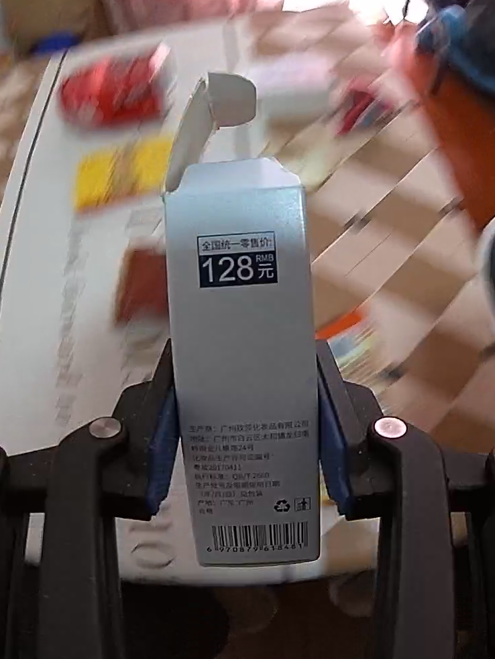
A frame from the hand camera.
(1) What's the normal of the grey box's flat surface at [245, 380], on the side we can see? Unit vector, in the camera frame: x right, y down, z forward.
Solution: x=-0.05, y=0.13, z=-0.99
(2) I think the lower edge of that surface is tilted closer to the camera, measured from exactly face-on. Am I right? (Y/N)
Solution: N
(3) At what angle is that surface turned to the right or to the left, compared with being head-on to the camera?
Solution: left by 3°
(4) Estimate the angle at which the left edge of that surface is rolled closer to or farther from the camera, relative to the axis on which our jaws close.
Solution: farther by 4°
